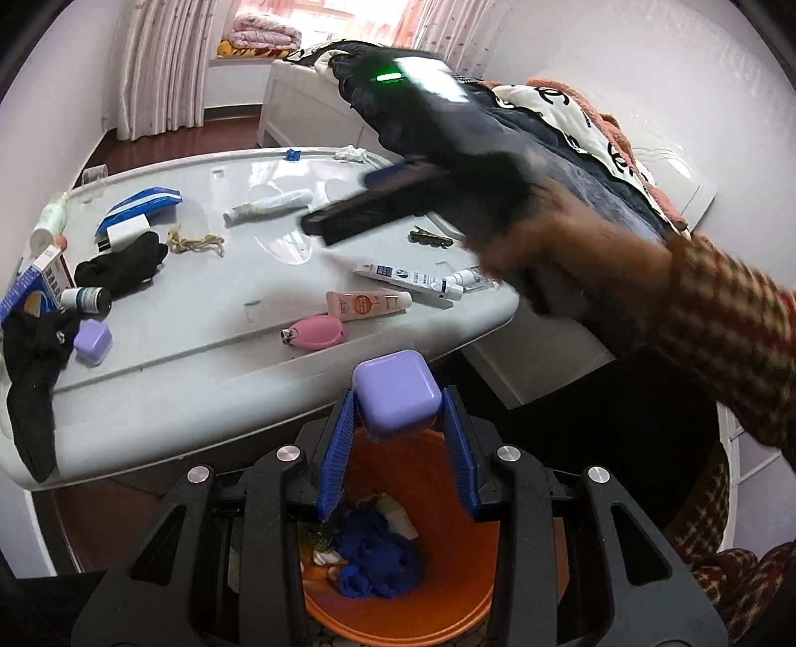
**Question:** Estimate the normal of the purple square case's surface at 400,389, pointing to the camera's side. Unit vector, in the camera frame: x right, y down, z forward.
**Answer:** [0.05, -0.63, -0.78]

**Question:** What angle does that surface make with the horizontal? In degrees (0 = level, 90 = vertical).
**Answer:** 15°

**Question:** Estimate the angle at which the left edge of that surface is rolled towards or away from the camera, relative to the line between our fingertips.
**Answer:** 2° towards

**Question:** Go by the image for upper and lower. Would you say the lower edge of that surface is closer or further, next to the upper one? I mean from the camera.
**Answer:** closer

